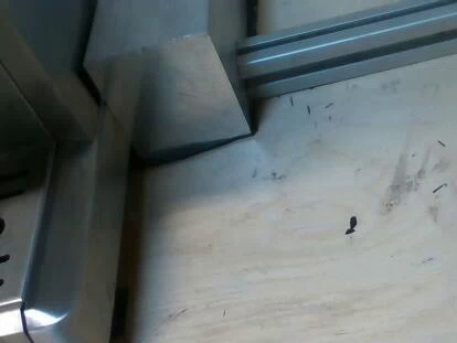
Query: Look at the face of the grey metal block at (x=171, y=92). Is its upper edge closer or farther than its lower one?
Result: closer
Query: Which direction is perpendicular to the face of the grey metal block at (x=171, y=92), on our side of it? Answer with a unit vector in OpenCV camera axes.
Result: [0.03, 0.67, -0.74]
